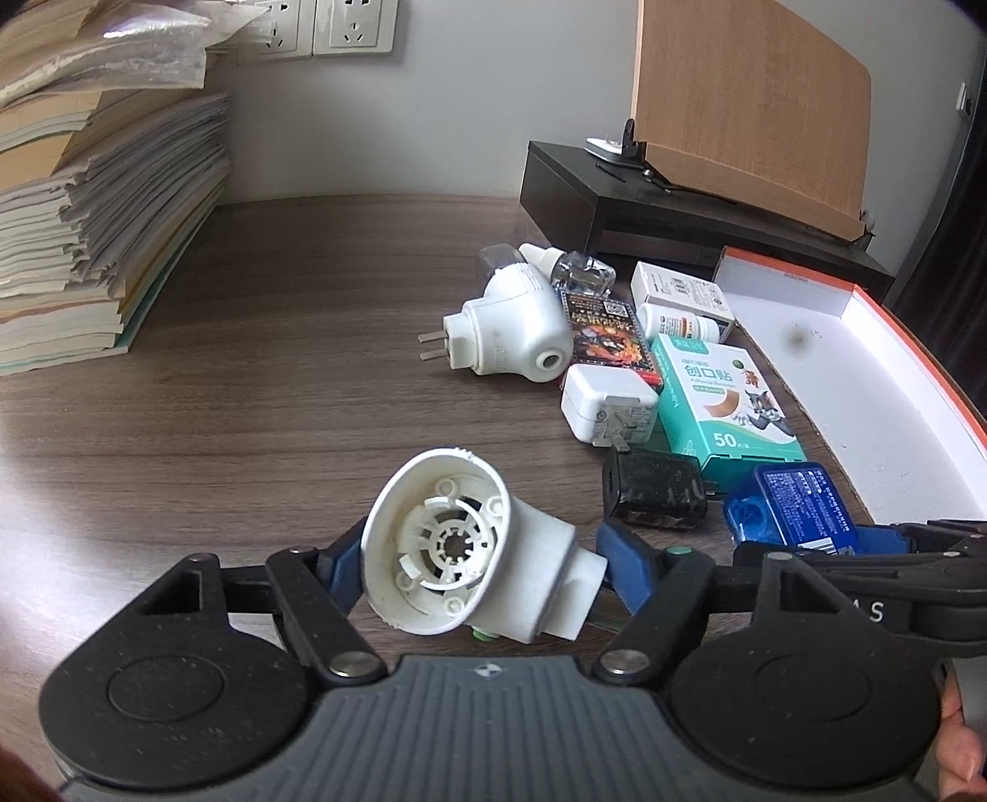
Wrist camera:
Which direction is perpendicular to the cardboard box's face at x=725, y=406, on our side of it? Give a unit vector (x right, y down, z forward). (0.13, -0.72, -0.68)
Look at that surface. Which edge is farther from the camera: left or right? right
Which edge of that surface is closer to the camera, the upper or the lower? lower
